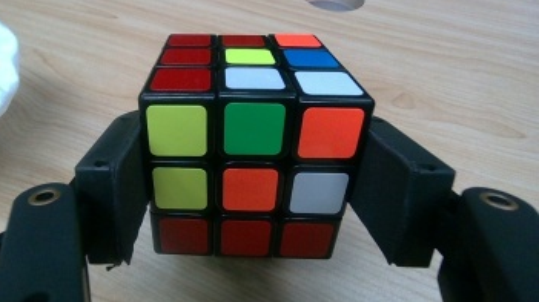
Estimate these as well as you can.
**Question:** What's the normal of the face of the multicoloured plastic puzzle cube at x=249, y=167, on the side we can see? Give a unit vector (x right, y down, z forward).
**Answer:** [0.12, 0.52, -0.85]

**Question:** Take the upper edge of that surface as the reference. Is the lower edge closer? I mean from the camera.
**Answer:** Nope.

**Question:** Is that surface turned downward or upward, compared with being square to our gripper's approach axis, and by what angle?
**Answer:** 8 deg down.

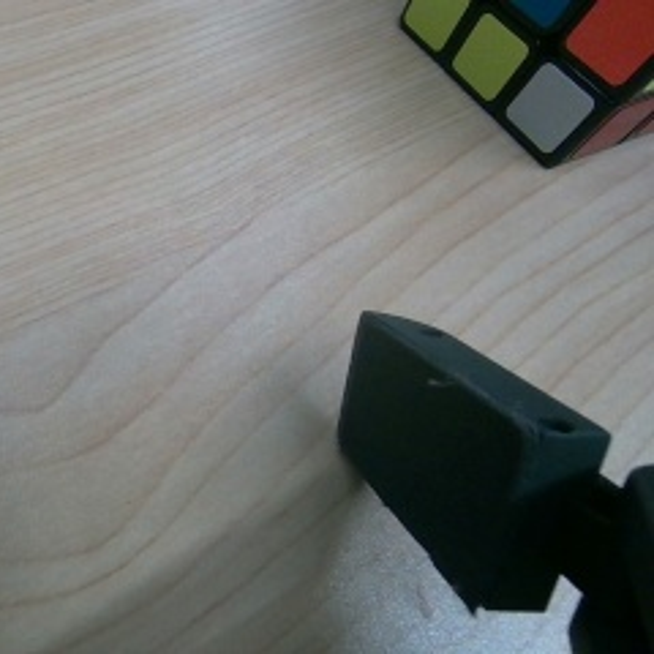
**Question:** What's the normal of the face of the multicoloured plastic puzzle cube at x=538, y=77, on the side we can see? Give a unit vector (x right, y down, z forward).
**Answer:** [-0.76, 0.34, -0.55]

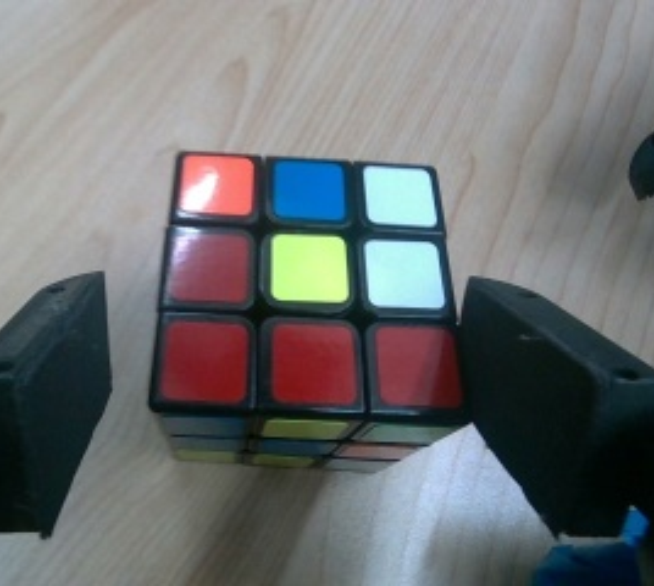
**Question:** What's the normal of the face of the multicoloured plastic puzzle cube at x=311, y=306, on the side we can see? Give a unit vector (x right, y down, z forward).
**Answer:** [0.17, -0.42, -0.89]

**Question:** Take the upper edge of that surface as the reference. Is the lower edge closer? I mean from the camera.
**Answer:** Yep.

